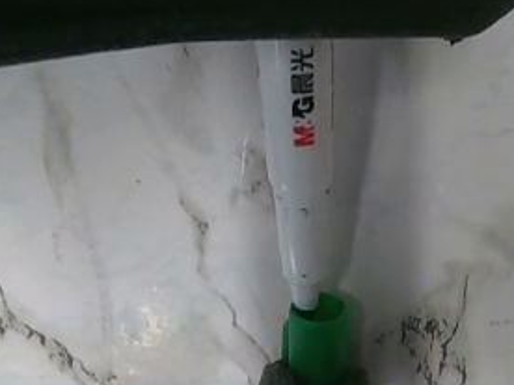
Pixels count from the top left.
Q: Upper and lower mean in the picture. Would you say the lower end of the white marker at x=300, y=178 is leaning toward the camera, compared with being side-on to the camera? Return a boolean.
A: false
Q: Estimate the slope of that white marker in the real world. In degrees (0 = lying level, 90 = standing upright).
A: 20 degrees
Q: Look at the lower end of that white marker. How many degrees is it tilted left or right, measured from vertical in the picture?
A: right by 3 degrees
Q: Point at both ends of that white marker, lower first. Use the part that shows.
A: x=307, y=309 and x=293, y=41
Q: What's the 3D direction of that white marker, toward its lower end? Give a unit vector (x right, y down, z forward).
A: [0.08, 0.76, 0.64]
